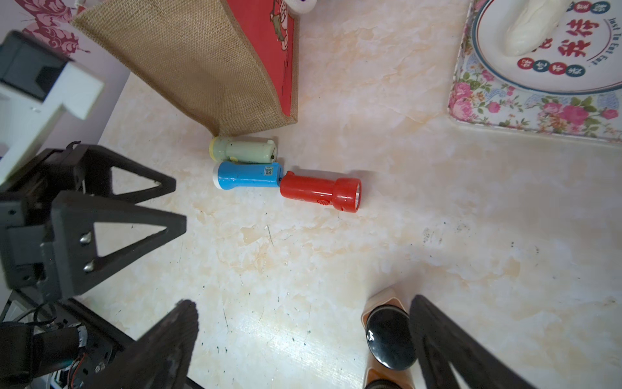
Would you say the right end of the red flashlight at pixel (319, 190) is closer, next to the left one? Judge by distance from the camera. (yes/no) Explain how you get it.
Ends: right (360, 197); left (280, 184)
Axis, left to right (right, down, forward): (0.89, 0.14, -0.43)
Result: Yes

